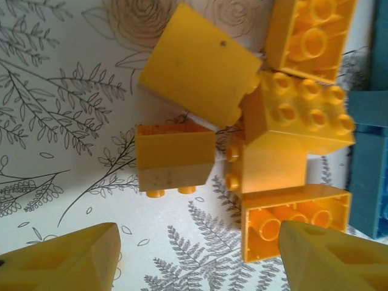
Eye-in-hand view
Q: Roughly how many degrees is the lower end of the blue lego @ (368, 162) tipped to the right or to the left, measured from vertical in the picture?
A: 1° left
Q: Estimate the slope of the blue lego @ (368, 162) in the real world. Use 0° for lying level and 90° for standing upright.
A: 3°
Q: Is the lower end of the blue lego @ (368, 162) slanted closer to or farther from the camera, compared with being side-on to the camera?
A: farther
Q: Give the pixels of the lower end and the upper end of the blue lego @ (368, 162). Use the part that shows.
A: (366, 236) and (369, 90)
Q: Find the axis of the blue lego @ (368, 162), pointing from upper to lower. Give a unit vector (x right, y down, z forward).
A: x=0.11, y=0.98, z=0.17
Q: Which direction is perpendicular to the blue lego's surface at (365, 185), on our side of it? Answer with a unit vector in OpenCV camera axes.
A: x=-0.96, y=0.10, z=-0.26
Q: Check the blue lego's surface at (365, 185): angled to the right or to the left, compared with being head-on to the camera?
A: left
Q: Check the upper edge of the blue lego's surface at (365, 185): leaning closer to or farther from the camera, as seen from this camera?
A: closer
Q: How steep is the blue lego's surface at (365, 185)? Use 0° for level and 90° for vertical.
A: 88°
